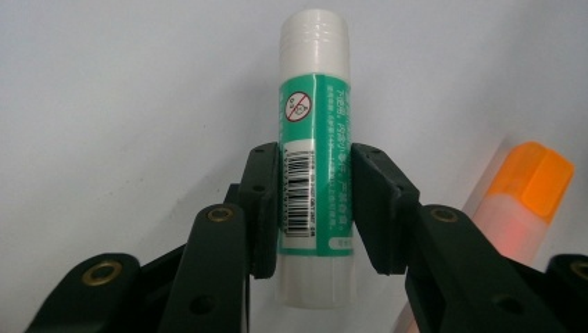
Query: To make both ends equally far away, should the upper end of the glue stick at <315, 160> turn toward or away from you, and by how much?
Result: turn it 8° toward me
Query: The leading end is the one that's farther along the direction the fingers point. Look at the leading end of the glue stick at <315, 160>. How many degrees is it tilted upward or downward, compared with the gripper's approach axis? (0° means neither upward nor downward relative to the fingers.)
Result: 67° up
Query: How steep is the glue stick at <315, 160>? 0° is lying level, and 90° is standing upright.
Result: 12°
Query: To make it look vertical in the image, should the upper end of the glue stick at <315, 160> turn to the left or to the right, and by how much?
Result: turn it 1° right
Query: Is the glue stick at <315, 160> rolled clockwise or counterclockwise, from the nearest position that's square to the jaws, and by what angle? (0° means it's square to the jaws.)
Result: 0°
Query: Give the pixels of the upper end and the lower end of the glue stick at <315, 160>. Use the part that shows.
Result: <314, 10> and <317, 307>
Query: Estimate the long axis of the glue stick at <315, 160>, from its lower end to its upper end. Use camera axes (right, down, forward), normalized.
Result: [0.00, -1.00, 0.09]
